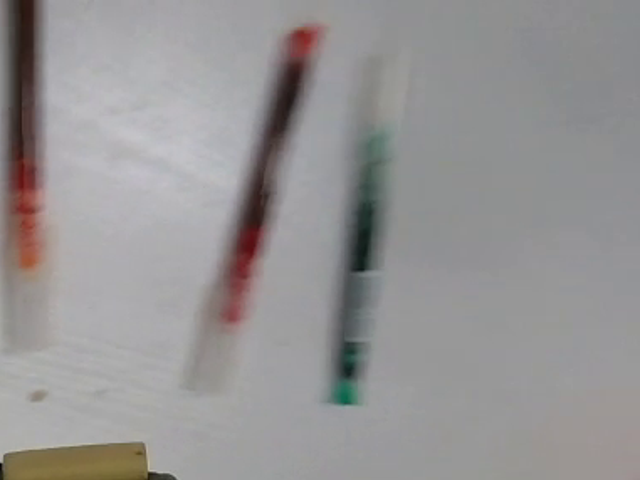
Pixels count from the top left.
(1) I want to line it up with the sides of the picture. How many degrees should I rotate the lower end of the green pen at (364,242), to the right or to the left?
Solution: Turn it 7 degrees right.
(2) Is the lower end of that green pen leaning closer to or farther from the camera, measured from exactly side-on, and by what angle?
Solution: 3 degrees closer.
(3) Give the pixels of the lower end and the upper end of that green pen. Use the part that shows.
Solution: (345,405) and (386,57)
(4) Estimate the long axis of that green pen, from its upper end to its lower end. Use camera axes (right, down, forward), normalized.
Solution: x=-0.07, y=1.00, z=-0.05
